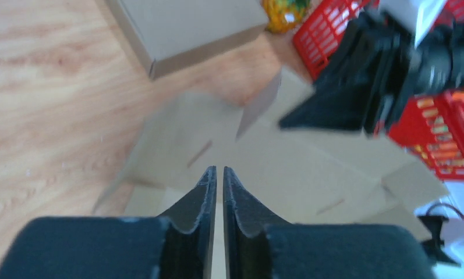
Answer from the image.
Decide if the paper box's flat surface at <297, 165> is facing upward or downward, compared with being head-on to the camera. down
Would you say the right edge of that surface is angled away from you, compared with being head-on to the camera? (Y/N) Y
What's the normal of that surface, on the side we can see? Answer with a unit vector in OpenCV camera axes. [0.07, 0.67, -0.74]
